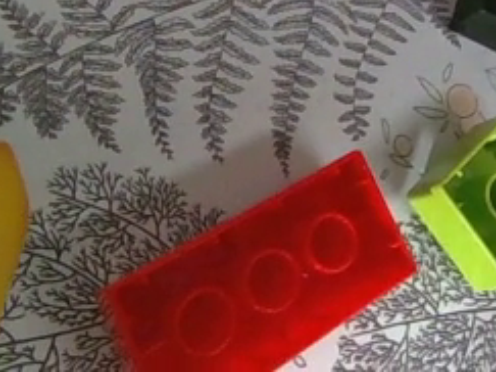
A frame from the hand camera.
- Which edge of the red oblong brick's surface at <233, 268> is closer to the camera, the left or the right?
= left
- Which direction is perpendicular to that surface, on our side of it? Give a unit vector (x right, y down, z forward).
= (0.27, -0.13, -0.95)
